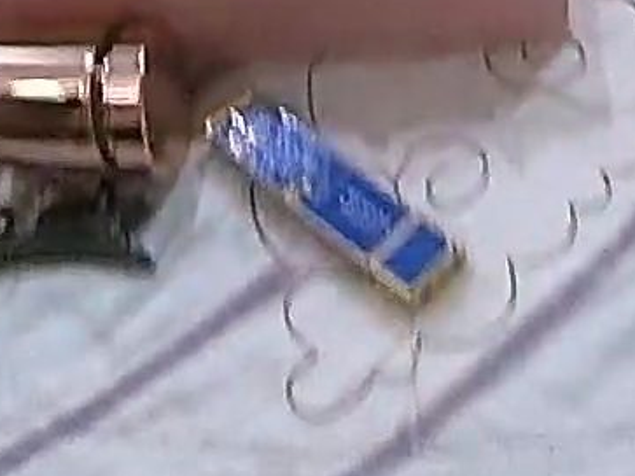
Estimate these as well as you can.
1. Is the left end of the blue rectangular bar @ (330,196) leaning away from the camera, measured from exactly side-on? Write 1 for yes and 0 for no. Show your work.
Ends: left (221,104); right (442,283)
Axis, right to left (right, down, forward): (-0.70, -0.63, 0.34)
Result: 1
